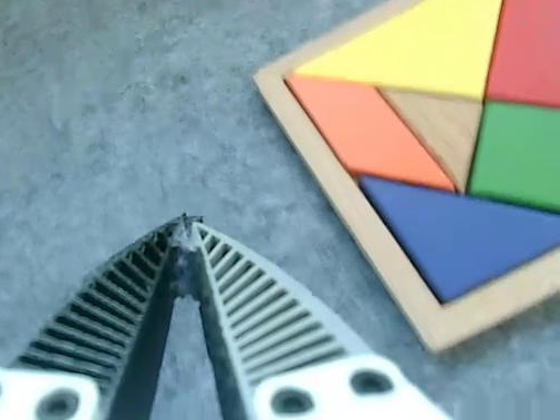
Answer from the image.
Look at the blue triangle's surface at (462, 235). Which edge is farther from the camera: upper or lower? Upper.
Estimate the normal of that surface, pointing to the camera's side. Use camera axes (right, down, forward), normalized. [-0.18, -0.36, -0.92]
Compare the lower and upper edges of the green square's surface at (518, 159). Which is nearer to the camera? Lower.
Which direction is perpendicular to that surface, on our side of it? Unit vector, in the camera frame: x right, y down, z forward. [-0.15, -0.37, -0.92]
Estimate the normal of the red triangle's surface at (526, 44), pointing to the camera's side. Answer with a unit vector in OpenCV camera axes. [-0.15, -0.36, -0.92]
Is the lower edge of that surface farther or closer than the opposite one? Closer.
